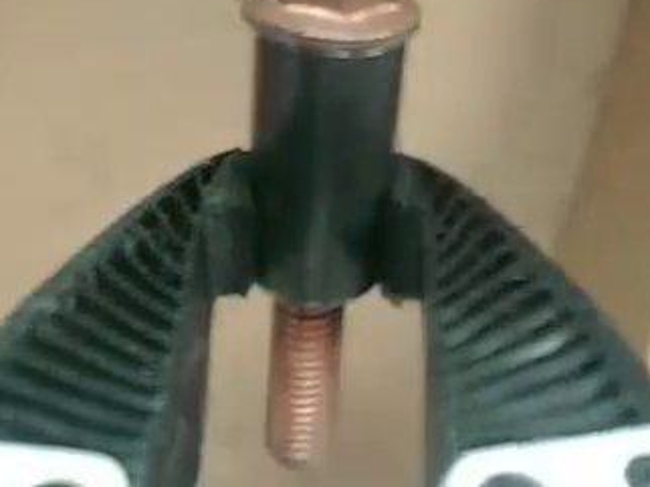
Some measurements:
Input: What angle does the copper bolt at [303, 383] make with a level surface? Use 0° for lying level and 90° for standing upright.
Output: 39 degrees.
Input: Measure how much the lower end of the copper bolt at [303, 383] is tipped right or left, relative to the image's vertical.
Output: 4 degrees left.
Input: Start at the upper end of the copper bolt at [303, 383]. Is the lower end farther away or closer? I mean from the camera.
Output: Farther away.
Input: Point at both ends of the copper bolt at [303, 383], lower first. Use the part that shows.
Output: [297, 467] and [310, 303]
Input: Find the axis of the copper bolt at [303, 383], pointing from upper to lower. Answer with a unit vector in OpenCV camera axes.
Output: x=-0.07, y=0.83, z=0.55
